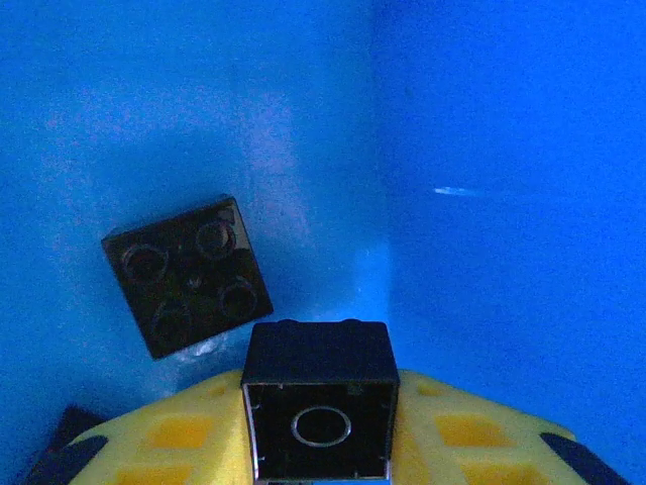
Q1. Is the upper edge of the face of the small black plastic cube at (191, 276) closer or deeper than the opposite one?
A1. Closer.

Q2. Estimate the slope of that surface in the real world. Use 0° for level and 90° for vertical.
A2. 1°.

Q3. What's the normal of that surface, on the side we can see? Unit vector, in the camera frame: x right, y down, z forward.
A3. x=0.32, y=0.15, z=-0.93

